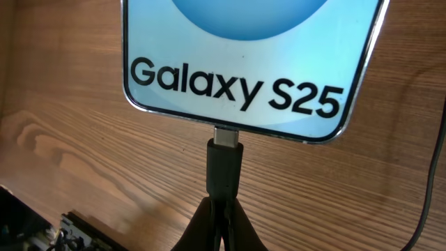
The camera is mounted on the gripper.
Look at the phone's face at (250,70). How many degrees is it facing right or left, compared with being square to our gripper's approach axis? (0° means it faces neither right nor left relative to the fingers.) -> 13° left.
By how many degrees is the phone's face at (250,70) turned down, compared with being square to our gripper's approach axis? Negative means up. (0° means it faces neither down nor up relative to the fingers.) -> -10
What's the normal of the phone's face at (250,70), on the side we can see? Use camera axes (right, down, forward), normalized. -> [-0.22, 0.25, -0.94]
